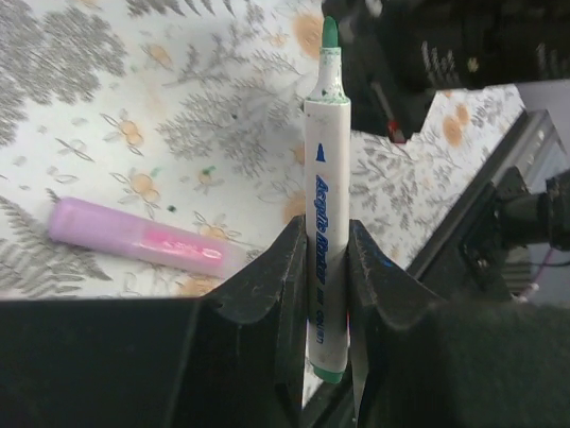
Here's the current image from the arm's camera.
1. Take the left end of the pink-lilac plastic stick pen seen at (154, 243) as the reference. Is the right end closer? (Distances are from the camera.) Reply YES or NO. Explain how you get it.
Ends: right (243, 265); left (51, 217)
Axis, left to right (right, down, forward): [0.79, 0.29, 0.54]
Result: NO
